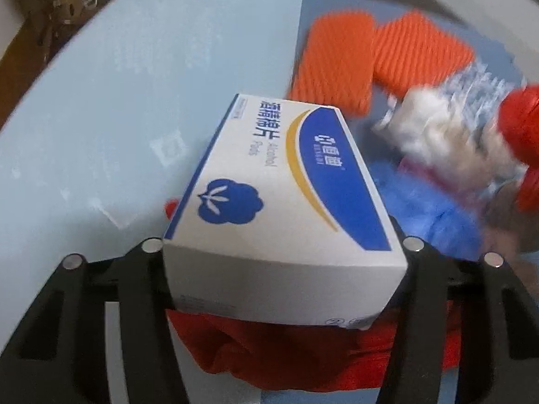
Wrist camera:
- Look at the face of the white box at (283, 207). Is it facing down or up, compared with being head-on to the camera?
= up
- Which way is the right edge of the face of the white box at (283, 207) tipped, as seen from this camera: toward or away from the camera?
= away
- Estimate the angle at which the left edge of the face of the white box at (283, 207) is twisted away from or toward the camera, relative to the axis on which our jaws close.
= 8 degrees toward
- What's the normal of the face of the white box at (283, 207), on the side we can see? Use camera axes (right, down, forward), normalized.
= (0.12, -0.76, -0.64)
